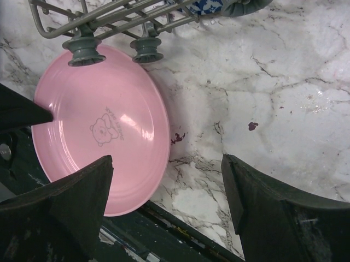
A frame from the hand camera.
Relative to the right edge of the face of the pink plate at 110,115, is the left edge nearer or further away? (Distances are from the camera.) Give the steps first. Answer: Normal (right, down, forward): [-0.38, 0.15, -0.91]
Result: further away
